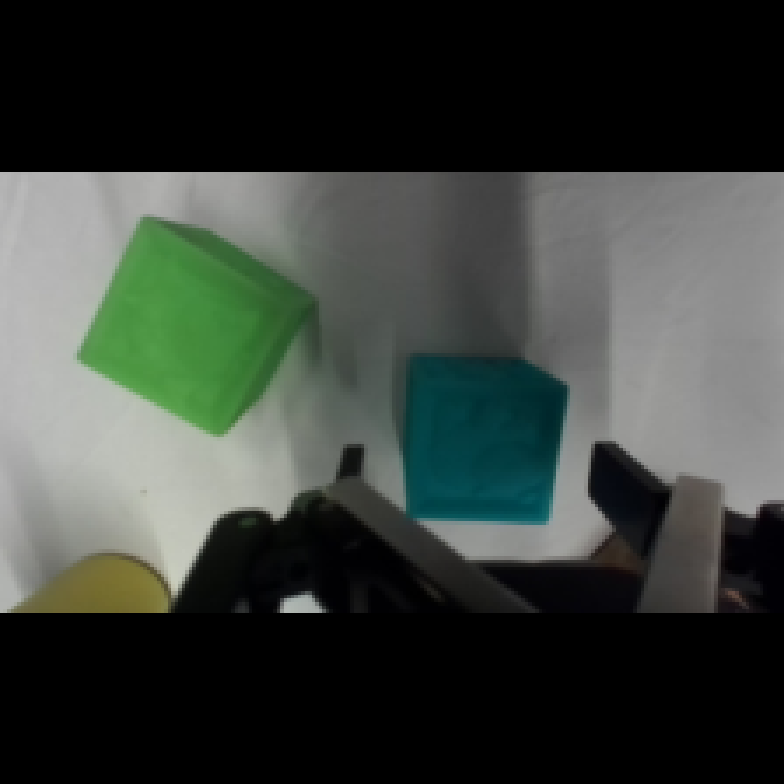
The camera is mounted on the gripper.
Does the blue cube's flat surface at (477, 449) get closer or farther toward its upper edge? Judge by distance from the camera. closer
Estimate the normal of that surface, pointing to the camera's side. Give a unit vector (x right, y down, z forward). x=0.00, y=0.22, z=-0.98
